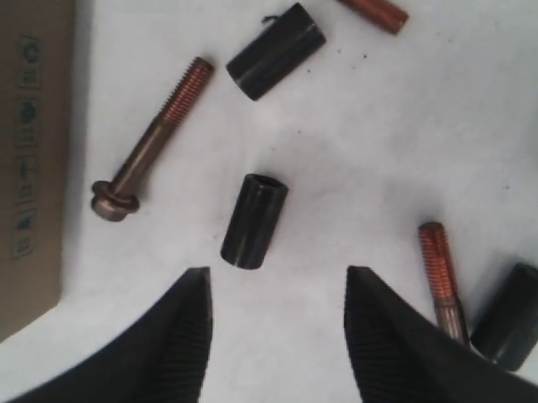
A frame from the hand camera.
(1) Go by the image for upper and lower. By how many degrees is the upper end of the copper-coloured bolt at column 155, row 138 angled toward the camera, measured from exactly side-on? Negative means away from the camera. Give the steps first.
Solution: Ends: upper column 207, row 62; lower column 102, row 217
Axis, lower to upper (right, down, forward): (0.59, -0.78, -0.21)
Result: 15
